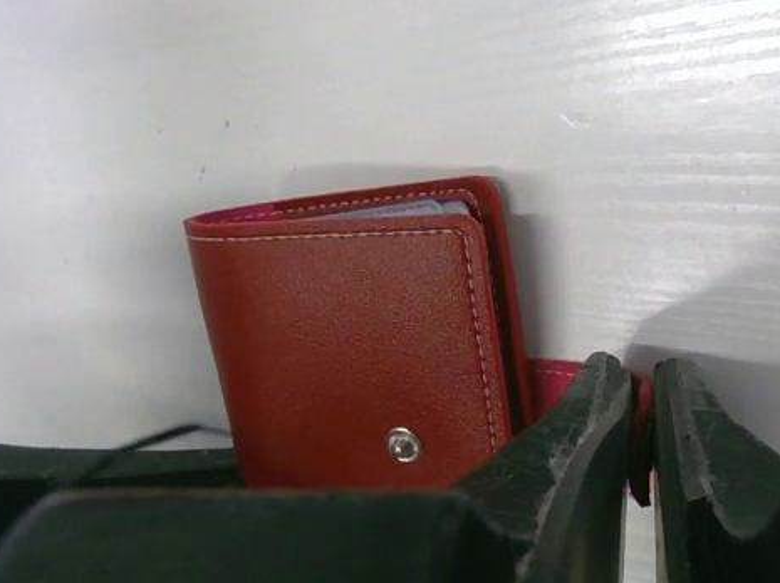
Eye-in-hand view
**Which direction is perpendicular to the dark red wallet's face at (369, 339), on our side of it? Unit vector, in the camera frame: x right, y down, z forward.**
x=-0.52, y=0.27, z=-0.81

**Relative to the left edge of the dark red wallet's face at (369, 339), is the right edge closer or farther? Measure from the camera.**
closer

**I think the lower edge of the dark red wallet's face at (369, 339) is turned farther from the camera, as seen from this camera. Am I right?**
yep

